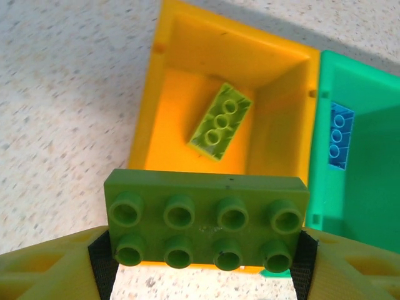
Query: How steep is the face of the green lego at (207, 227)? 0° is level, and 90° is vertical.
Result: 27°
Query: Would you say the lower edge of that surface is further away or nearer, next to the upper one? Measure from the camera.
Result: further away
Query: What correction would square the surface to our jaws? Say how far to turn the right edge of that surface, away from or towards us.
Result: 0°
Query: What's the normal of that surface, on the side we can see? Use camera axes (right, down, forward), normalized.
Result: x=-0.03, y=0.30, z=-0.95
